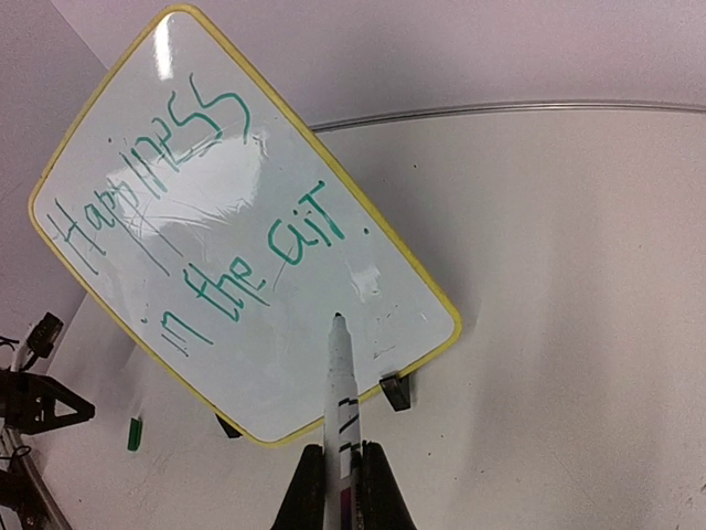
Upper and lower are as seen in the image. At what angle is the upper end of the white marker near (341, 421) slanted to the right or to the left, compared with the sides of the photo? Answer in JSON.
{"direction": "none", "degrees": 0}

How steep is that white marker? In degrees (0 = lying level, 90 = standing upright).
24 deg

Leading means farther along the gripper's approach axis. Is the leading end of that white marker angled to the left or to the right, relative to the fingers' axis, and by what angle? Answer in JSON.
{"direction": "none", "degrees": 0}

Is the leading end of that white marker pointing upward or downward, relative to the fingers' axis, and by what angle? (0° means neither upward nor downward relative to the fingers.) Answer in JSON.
{"direction": "down", "degrees": 1}

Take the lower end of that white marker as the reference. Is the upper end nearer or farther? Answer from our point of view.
farther

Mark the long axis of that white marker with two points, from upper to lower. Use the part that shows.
(341, 314) and (341, 529)

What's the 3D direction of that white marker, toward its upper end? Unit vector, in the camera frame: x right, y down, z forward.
(-0.03, -0.43, 0.90)

